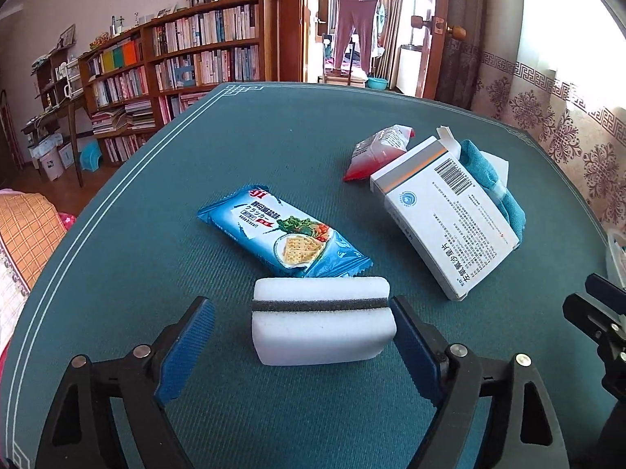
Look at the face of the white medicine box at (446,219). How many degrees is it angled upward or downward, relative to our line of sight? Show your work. Normal (right, down, forward): (-0.27, -0.26, -0.92)
Result: 19 degrees up.
